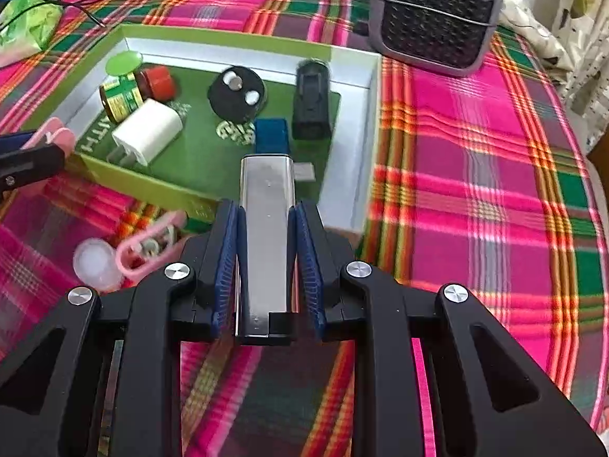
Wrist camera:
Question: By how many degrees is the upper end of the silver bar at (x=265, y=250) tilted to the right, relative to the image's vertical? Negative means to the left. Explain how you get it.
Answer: Ends: upper (x=269, y=155); lower (x=260, y=344)
Result: 3

